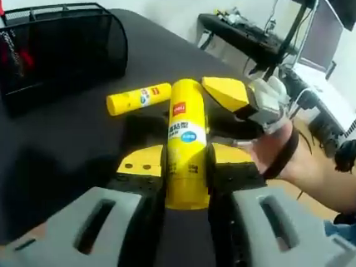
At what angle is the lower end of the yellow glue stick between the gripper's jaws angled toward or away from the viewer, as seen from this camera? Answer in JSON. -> {"direction": "toward", "degrees": 30}
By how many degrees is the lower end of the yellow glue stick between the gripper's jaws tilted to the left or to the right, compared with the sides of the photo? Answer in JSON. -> {"direction": "left", "degrees": 1}
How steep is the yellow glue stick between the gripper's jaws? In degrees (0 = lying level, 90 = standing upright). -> 10 deg
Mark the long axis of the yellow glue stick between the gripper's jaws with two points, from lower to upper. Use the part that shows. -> 186,209 and 188,79
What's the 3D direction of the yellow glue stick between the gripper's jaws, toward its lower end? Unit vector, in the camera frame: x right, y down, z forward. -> (-0.04, 0.87, -0.49)
